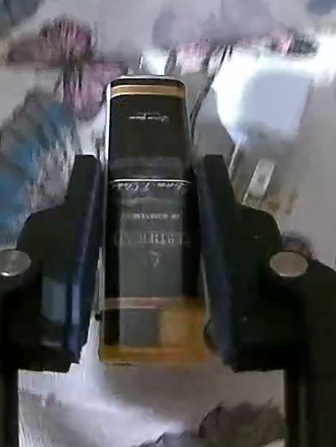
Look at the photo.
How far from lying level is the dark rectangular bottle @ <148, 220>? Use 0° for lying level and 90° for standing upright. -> 8°.
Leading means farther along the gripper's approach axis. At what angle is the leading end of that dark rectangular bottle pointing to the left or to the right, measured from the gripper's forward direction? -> 0°.
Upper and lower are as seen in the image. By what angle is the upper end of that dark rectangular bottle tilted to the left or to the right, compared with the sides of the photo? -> 0°.
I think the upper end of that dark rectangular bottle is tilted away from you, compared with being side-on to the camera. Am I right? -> Yes.
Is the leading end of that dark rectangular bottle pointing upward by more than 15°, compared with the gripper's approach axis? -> Yes.
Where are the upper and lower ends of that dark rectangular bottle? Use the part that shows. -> <148, 76> and <147, 363>
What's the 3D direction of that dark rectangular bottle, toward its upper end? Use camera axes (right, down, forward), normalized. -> x=-0.01, y=-0.95, z=0.30
